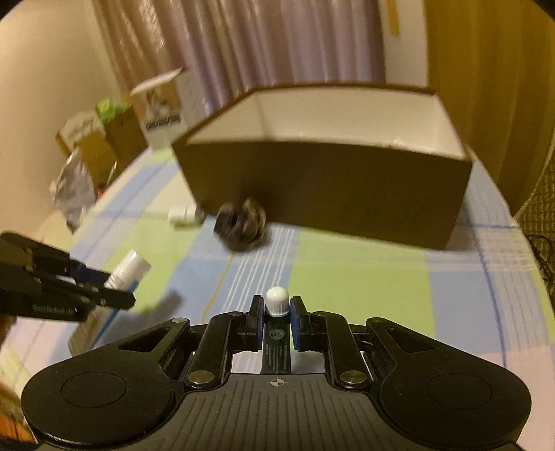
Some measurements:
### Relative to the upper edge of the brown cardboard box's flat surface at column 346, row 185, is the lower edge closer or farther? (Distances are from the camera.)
farther

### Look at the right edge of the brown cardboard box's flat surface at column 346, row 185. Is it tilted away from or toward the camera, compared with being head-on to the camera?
toward the camera

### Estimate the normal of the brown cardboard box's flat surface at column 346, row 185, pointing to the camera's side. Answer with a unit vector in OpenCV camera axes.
[-0.39, 0.68, -0.63]

